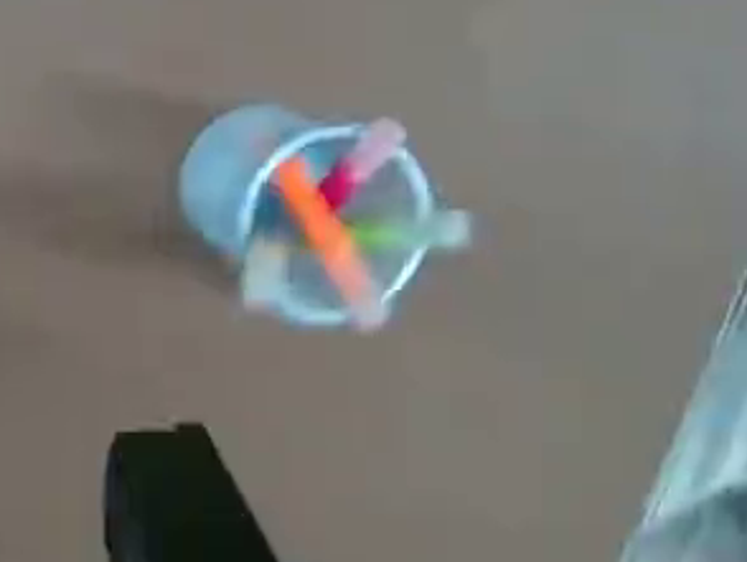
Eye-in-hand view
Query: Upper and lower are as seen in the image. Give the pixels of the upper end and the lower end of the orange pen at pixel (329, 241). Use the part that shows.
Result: (282, 161) and (378, 324)
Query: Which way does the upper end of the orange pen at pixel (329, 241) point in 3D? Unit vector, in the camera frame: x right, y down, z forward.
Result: [-0.47, -0.87, -0.18]
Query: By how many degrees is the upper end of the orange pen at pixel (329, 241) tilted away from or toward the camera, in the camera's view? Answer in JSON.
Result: {"direction": "toward", "degrees": 8}
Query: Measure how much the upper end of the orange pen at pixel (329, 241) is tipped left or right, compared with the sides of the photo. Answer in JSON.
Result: {"direction": "left", "degrees": 31}
